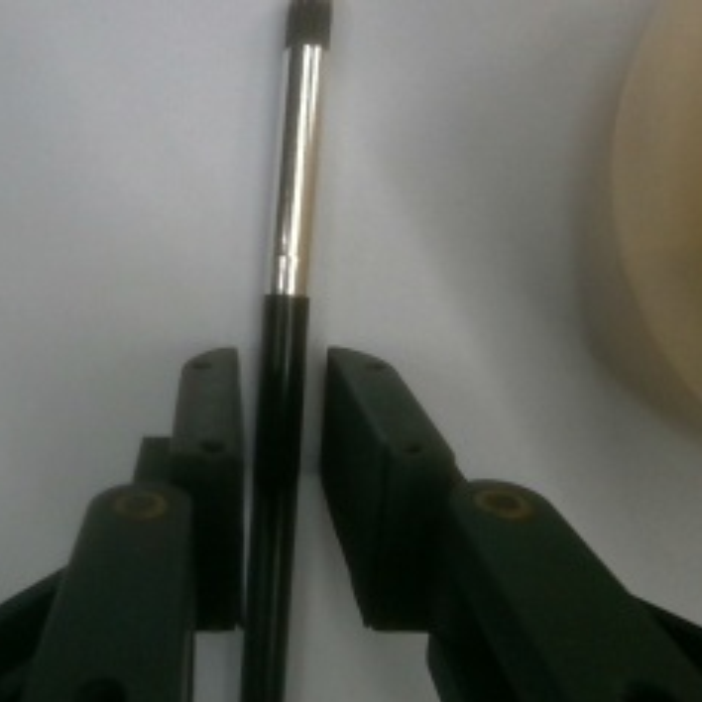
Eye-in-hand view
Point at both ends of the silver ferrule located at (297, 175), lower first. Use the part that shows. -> (289, 295) and (305, 43)
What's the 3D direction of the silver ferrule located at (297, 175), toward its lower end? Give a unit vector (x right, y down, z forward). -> [-0.07, 1.00, -0.02]
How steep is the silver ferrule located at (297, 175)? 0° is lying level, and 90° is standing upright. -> 1 degree.
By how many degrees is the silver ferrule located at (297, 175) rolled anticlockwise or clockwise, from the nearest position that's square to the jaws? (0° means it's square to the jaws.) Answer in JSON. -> {"direction": "clockwise", "degrees": 4}
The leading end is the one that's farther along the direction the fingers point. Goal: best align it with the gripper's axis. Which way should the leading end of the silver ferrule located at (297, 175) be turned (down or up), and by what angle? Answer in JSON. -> {"turn": "down", "degrees": 72}
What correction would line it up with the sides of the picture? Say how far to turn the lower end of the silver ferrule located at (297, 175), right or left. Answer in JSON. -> {"turn": "right", "degrees": 4}
